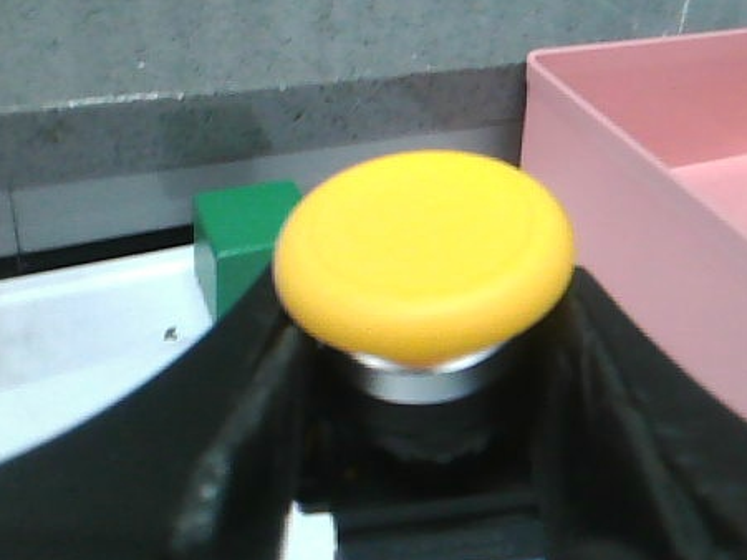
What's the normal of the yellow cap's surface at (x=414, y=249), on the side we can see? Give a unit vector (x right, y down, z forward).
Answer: (-0.02, -0.71, -0.70)
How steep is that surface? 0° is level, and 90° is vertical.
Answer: 7°
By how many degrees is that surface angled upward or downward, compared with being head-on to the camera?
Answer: up by 48°
